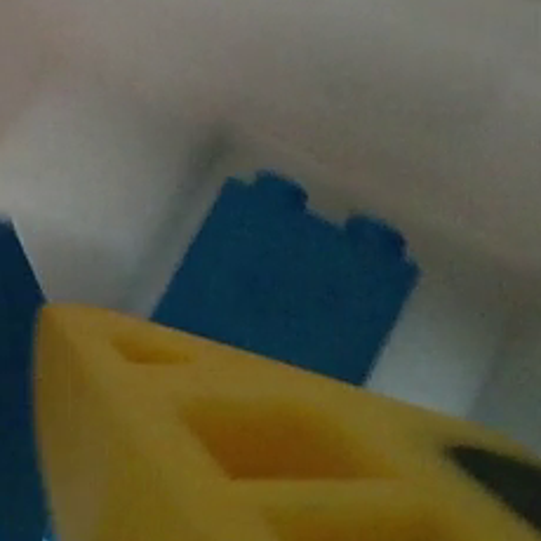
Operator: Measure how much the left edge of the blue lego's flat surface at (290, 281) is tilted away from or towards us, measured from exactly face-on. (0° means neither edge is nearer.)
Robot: 3 deg towards.
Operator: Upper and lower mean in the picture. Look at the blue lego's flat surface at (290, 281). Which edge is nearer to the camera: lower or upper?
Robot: Lower.
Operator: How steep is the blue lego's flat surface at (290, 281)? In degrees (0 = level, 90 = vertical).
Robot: 2 deg.
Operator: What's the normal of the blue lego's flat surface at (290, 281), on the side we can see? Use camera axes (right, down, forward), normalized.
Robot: [0.04, -0.21, -0.98]
